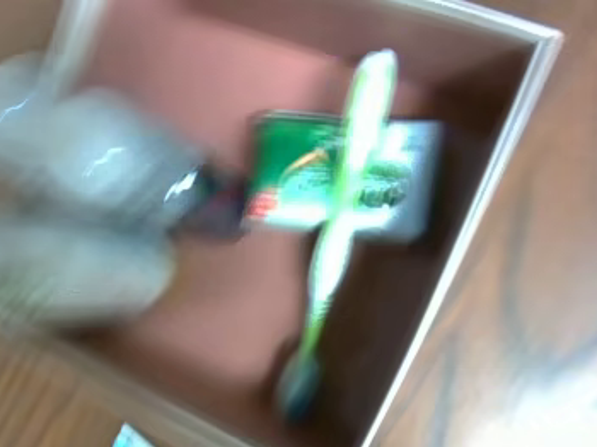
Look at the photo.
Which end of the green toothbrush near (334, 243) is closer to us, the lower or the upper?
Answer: The upper end.
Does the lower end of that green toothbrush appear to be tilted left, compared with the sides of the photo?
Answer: Yes.
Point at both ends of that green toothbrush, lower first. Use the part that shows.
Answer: (290, 419) and (382, 49)
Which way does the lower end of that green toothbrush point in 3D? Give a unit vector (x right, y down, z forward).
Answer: (-0.21, 0.96, 0.19)
